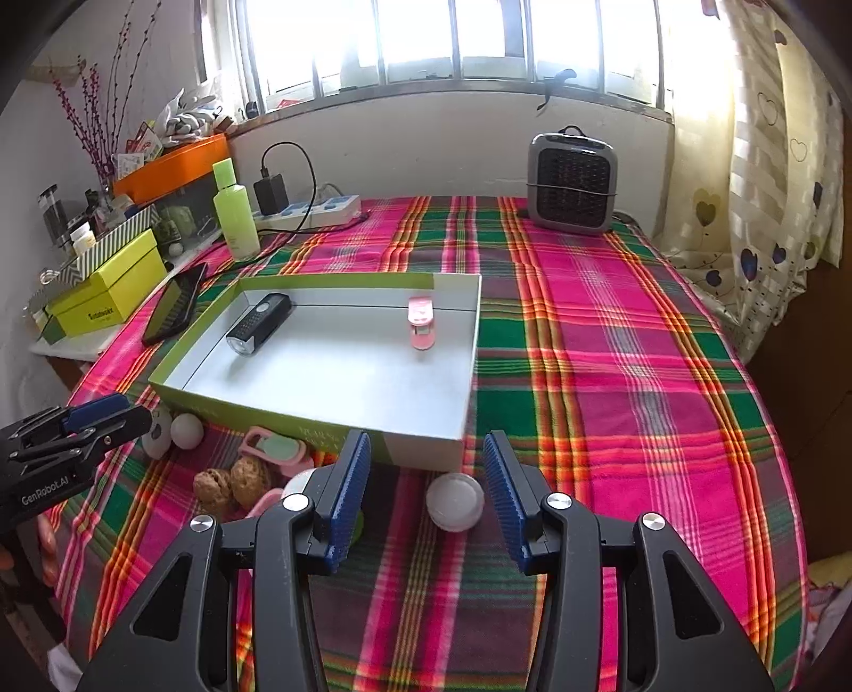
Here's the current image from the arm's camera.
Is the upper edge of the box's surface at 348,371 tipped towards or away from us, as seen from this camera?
away from us

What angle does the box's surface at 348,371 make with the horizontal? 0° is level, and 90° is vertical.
1 deg

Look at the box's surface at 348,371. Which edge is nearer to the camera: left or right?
the right edge

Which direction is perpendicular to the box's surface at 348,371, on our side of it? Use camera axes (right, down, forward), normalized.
x=-0.08, y=-0.73, z=-0.68

